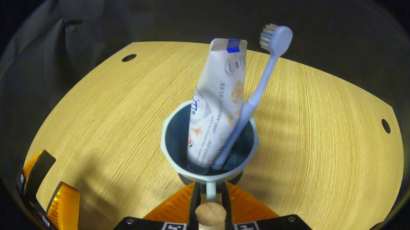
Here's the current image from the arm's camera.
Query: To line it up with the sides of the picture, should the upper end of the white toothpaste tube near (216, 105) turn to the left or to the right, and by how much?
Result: turn it to the left by 15 deg
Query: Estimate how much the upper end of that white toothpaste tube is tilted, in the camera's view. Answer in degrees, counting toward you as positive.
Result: 25
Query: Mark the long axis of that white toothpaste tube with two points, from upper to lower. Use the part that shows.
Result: (234, 38) and (197, 173)
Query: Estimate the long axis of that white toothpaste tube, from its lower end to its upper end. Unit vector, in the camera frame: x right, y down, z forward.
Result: [0.19, -0.90, -0.40]
